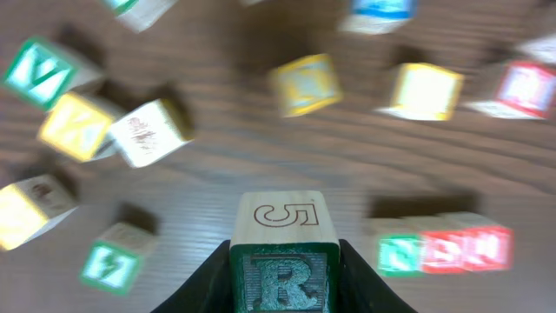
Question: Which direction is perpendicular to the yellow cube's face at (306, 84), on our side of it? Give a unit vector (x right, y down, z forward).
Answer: [0.06, 0.14, -0.99]

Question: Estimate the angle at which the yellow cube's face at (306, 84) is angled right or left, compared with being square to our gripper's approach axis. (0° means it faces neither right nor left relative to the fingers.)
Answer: 4° right

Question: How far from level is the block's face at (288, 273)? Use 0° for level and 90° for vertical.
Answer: 5°

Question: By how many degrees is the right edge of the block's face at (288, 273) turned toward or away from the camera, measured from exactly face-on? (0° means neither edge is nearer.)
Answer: 2° away from the camera

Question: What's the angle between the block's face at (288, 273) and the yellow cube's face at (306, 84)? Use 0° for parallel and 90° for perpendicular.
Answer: 5°

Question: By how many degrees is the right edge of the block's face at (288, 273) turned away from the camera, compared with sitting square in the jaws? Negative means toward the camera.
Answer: 0

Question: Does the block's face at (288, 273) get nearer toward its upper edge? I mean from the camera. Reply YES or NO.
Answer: YES

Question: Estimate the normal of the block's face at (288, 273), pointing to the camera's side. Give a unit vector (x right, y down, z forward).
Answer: [0.00, 0.19, -0.98]

